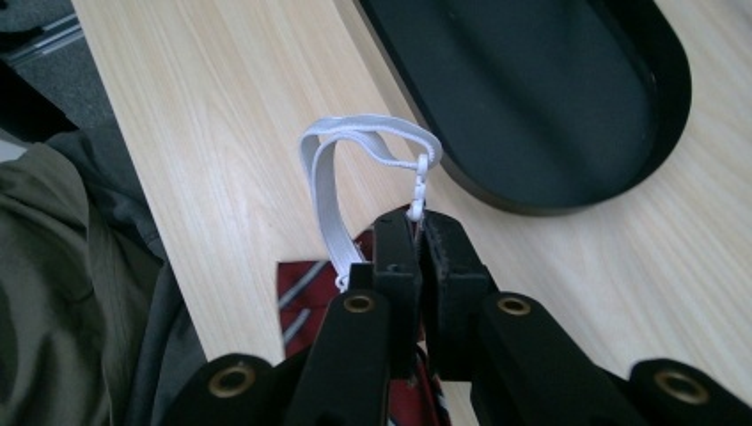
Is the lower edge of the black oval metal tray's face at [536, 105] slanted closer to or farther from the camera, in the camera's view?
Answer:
Closer to the camera.
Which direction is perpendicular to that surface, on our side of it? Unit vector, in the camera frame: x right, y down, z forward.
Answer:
[-0.11, -0.18, -0.98]
